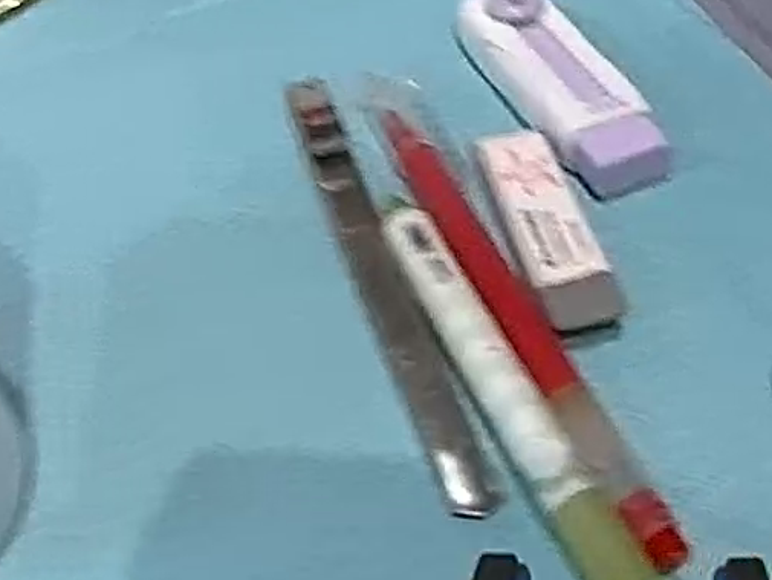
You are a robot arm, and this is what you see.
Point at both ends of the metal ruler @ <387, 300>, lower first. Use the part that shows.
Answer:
<483, 516> and <299, 81>
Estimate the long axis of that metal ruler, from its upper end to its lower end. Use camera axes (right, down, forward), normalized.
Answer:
(0.31, 0.71, -0.64)
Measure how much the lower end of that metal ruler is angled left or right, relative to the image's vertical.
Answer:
23 degrees right.
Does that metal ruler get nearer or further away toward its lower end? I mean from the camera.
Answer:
Nearer.
